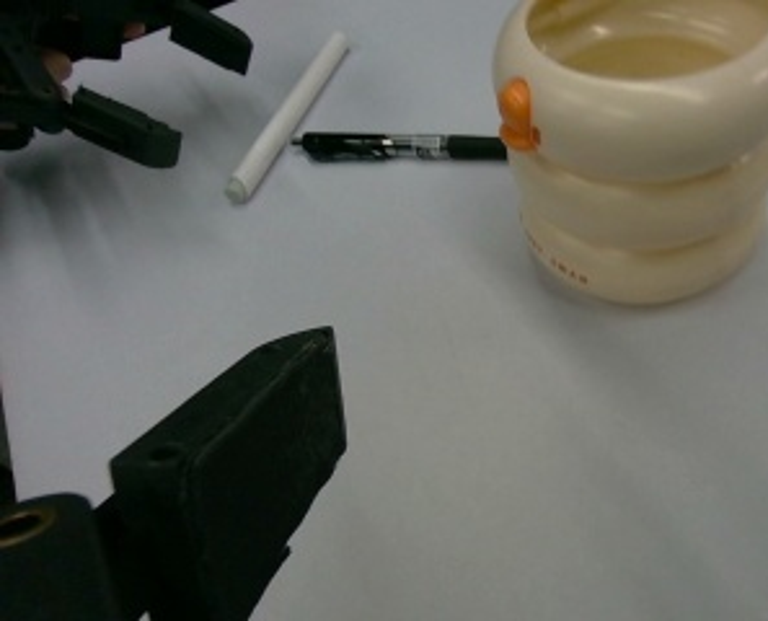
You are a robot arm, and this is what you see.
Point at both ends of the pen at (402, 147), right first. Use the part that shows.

(505, 147) and (291, 147)

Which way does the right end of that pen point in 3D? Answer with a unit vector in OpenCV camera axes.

(0.89, 0.06, -0.45)

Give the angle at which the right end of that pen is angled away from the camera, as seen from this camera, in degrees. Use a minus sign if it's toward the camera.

-26

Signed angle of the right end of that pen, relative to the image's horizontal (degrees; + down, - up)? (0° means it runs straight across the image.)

0

